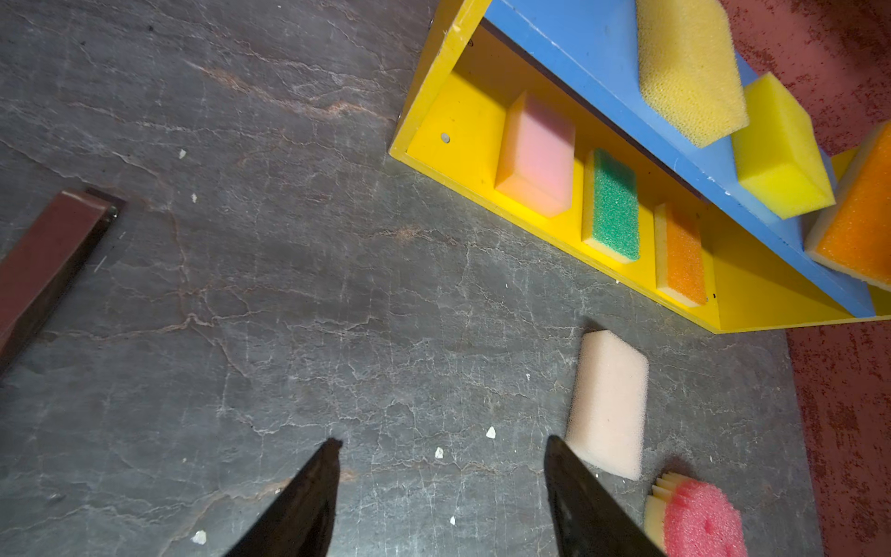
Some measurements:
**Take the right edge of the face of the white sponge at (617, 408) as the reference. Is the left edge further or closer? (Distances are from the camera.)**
closer

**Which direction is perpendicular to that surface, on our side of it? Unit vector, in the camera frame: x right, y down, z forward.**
[0.42, -0.25, -0.87]

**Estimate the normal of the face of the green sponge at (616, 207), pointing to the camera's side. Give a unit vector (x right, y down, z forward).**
[0.45, -0.23, -0.86]

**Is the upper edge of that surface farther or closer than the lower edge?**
farther

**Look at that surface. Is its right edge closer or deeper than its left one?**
deeper

